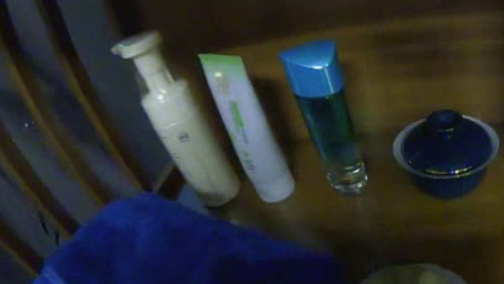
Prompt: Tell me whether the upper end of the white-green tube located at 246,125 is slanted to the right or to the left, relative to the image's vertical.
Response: left

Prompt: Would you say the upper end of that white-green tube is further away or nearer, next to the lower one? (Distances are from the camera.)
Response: nearer

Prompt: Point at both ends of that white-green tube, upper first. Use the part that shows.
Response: 216,49 and 282,199

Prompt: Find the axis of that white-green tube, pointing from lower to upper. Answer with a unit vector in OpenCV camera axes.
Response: [-0.35, -0.84, -0.42]

